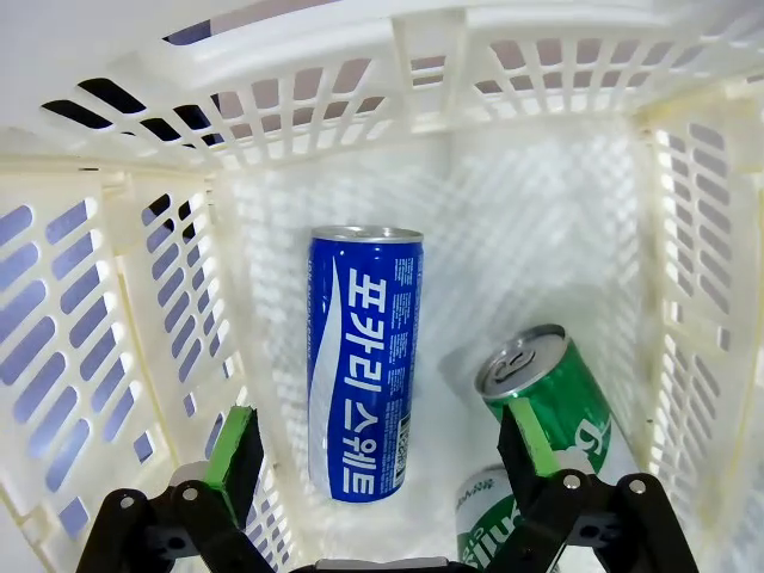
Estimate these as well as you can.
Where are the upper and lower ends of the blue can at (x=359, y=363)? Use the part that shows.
(x=361, y=225) and (x=358, y=502)
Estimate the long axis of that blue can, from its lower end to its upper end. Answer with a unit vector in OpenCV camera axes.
[0.03, -0.97, -0.22]
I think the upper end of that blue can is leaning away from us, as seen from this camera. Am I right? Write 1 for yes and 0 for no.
0
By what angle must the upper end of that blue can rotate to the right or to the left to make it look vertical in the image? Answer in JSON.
{"turn": "left", "degrees": 1}
